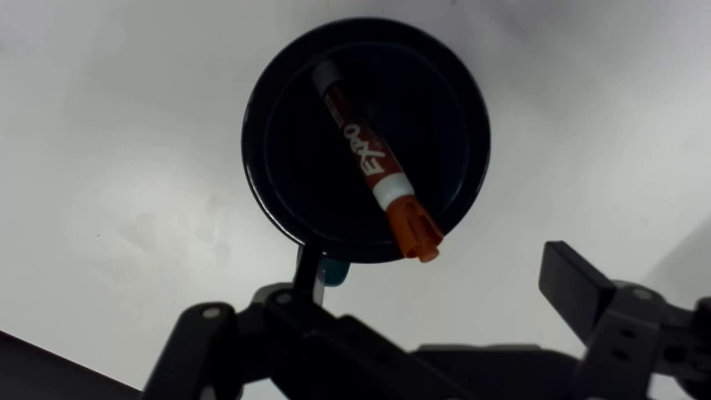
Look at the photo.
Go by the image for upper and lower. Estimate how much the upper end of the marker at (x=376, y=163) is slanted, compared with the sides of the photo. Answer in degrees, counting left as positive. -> 30
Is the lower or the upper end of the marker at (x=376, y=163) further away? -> The upper end
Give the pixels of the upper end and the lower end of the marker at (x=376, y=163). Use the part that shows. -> (x=317, y=65) and (x=432, y=259)
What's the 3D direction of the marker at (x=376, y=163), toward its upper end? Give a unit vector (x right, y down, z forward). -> [-0.42, -0.80, 0.43]
